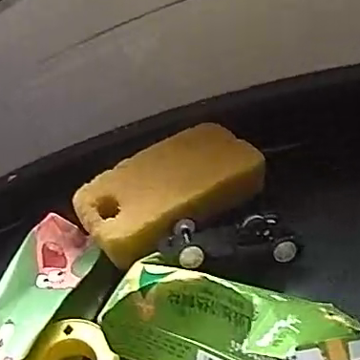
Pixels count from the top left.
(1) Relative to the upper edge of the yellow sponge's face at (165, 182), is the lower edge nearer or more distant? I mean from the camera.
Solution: Nearer.
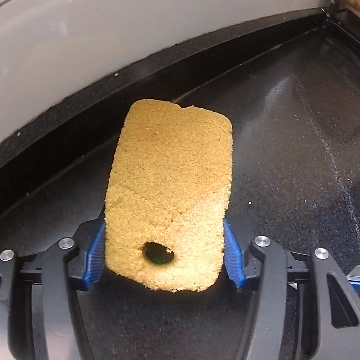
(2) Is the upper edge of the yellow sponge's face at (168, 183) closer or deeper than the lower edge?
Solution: Deeper.
